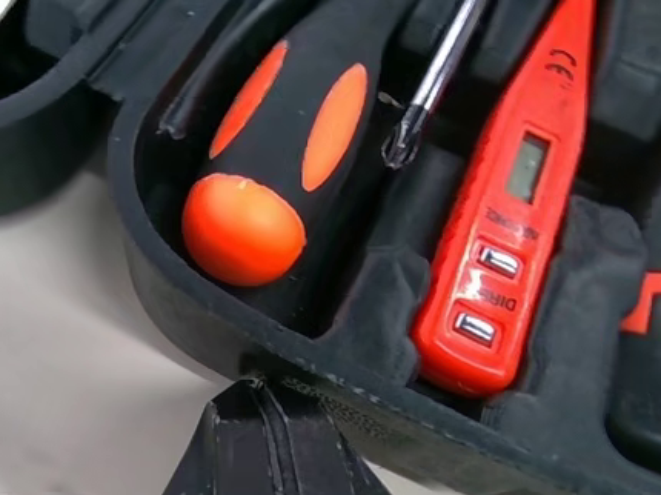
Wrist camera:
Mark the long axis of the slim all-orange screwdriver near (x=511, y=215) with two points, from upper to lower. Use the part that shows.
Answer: (x=577, y=0) and (x=457, y=392)
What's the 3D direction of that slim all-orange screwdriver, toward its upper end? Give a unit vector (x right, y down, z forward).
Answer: (0.32, -0.77, 0.55)
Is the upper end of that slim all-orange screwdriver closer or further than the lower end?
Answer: Further.
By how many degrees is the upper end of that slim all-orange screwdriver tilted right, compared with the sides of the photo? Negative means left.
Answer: 17
